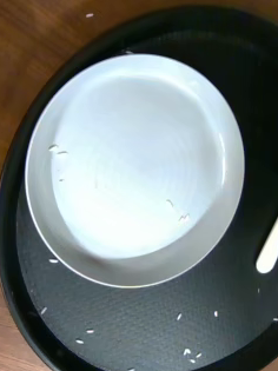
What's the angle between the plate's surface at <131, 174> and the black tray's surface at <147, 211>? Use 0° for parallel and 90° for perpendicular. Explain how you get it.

Normal (right, down, forward): x=0.34, y=0.19, z=-0.92
Other normal: x=0.35, y=0.18, z=-0.92
Result: 1 degree

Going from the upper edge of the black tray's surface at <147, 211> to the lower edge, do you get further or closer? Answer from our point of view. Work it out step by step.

Normal (right, down, forward): x=0.35, y=0.18, z=-0.92
Result: Further

